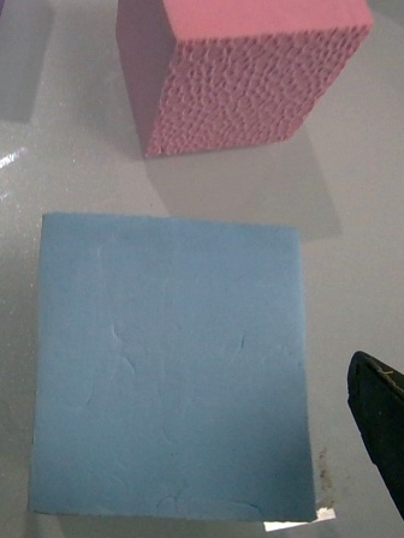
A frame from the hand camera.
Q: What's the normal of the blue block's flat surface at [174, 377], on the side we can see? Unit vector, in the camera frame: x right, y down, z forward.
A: [0.25, -0.32, -0.91]
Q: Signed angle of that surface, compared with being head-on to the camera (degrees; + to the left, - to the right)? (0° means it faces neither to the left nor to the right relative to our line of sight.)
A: -12
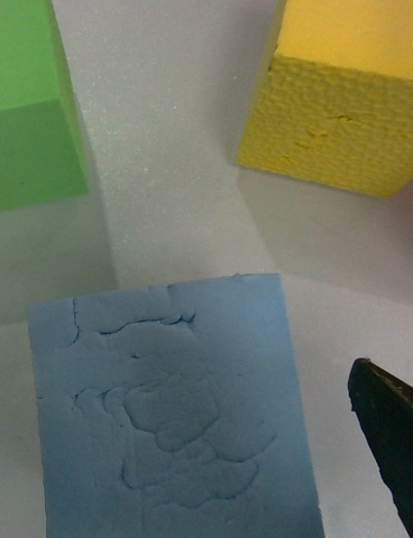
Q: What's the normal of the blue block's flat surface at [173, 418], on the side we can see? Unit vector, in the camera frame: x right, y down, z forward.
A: [0.12, -0.28, -0.95]
